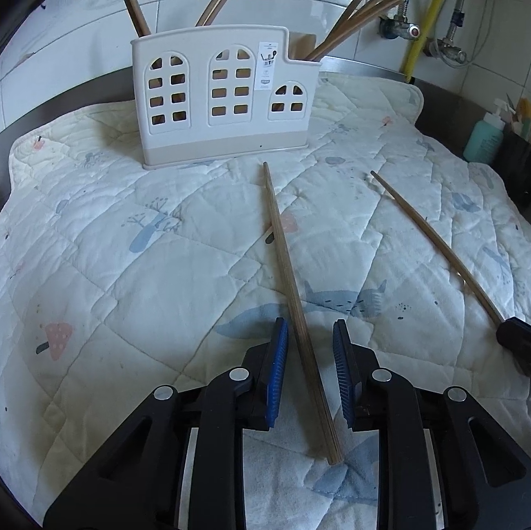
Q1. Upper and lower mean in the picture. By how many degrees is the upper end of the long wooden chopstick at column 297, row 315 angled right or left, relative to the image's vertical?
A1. left by 14°

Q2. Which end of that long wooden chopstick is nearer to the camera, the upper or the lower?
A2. lower

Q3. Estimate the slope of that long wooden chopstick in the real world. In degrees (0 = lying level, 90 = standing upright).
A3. 0°

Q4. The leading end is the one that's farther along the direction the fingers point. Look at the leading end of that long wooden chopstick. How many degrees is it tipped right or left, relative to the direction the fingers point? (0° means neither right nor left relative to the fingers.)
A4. left by 16°

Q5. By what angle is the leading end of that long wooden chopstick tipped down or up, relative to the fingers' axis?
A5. up by 36°

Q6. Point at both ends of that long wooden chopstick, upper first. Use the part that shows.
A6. column 264, row 162 and column 337, row 464

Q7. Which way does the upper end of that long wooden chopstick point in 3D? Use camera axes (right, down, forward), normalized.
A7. [-0.12, -0.77, 0.63]

